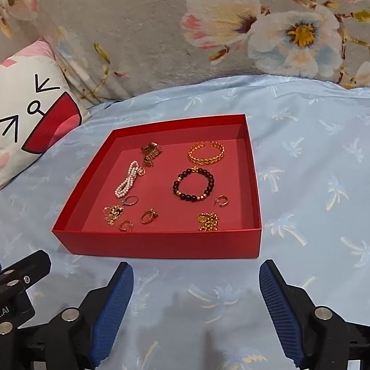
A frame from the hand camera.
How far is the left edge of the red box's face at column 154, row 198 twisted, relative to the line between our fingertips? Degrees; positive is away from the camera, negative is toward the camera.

9

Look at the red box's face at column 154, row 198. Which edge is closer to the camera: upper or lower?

Lower.

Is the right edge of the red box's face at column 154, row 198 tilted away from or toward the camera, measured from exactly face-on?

Toward.

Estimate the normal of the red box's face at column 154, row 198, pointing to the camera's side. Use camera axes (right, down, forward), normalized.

x=-0.19, y=-0.73, z=-0.65

